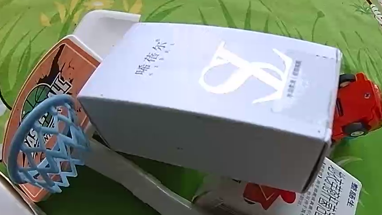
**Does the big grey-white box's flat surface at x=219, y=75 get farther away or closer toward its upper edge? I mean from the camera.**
farther away

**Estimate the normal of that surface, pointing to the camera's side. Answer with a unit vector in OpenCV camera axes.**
[-0.18, -0.63, -0.75]

